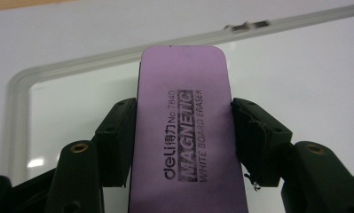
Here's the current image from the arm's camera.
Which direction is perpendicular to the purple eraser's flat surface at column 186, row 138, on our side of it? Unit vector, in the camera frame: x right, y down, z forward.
(0.08, -0.45, -0.89)
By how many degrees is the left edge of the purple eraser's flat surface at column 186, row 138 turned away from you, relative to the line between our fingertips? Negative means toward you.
-2
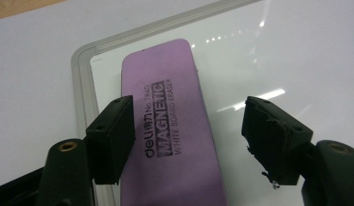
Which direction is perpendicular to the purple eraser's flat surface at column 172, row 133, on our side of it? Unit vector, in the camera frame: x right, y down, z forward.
(-0.18, -0.48, -0.86)
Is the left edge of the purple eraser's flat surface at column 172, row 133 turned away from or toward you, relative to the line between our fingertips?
away
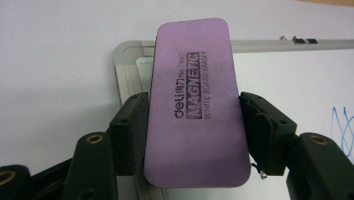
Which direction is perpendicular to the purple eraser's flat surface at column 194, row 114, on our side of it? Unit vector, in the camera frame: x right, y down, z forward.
(-0.10, -0.41, -0.91)
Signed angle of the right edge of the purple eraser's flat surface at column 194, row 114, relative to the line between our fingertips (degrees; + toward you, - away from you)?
6
